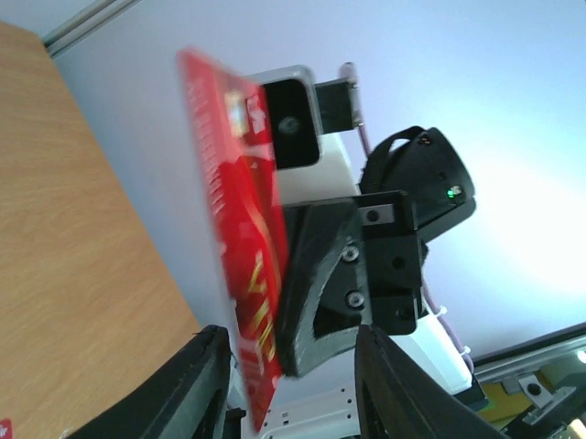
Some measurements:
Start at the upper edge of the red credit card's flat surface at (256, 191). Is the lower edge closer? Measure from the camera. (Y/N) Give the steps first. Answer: Normal (right, down, forward): (0.97, -0.10, -0.22)
Result: Y
